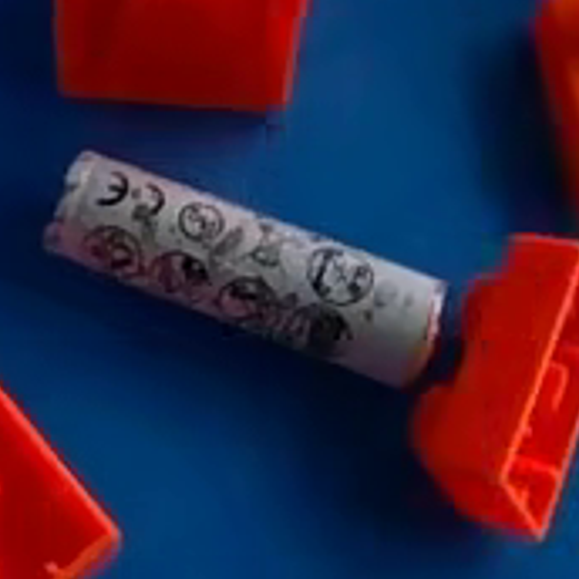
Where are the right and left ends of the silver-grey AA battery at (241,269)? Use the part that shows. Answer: (432,345) and (58,197)
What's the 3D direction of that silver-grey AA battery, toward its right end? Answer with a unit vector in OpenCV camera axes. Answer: [0.93, 0.36, -0.01]
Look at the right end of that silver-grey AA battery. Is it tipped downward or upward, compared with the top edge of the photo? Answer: Down.
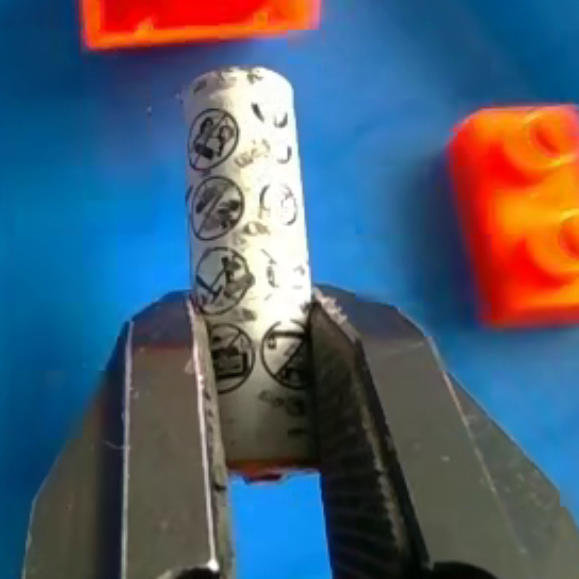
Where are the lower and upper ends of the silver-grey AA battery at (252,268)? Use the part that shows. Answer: (271,469) and (232,68)
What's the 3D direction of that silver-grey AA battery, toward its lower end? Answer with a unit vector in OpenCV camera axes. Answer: [0.10, 0.93, -0.35]
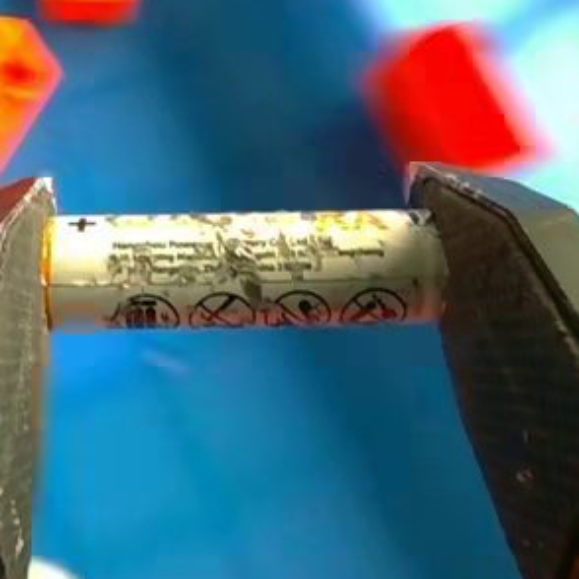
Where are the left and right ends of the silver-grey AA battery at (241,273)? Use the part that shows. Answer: (46,281) and (445,263)
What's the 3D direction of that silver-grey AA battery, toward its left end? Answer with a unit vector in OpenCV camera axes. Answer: [-0.98, 0.06, -0.20]
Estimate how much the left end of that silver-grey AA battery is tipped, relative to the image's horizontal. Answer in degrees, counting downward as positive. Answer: 3
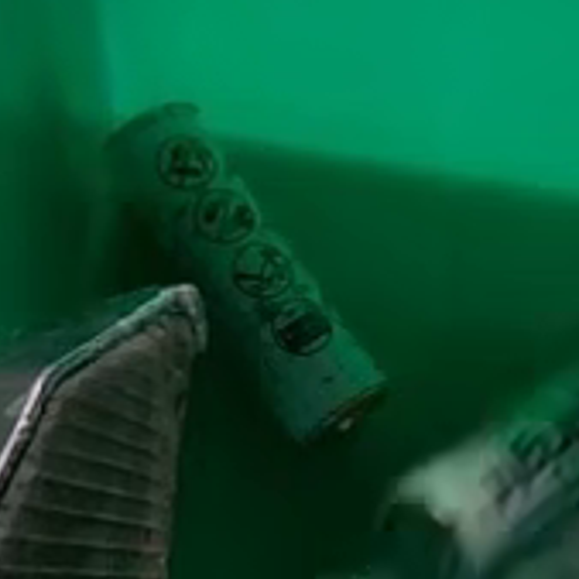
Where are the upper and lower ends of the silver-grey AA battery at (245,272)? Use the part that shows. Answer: (136,117) and (353,424)
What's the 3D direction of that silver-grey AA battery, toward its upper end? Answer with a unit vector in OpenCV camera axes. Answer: [-0.57, -0.80, 0.20]
